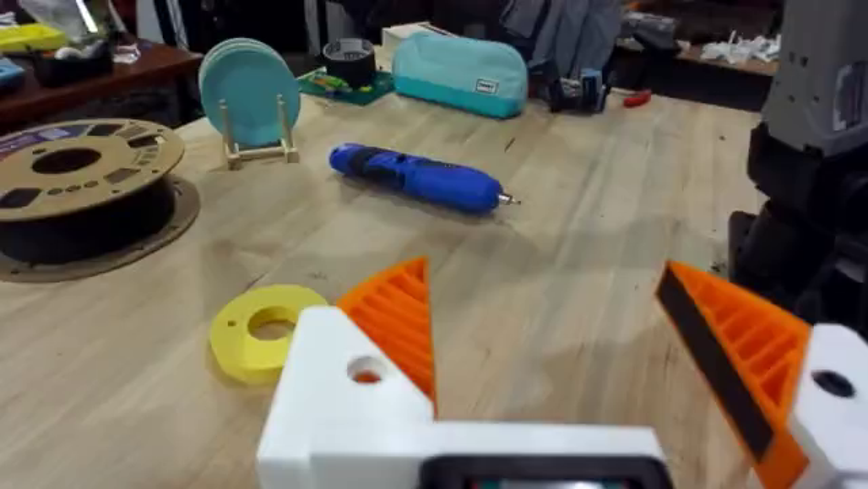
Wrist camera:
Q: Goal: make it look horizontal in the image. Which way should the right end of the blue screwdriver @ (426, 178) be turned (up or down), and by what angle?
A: turn it 16 deg up
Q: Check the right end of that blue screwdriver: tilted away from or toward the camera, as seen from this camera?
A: toward
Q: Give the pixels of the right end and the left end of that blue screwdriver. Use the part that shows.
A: (519, 205) and (331, 151)
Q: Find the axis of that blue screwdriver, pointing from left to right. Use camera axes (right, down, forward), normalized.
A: [0.89, 0.30, -0.36]
